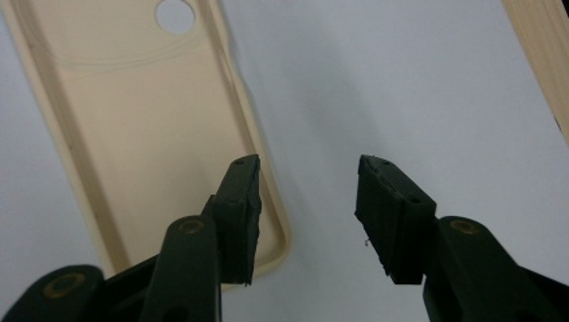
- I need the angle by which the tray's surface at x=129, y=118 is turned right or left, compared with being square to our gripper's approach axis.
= Right by 17 degrees.
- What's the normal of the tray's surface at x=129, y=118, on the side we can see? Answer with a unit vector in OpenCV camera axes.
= (0.28, -0.02, -0.96)
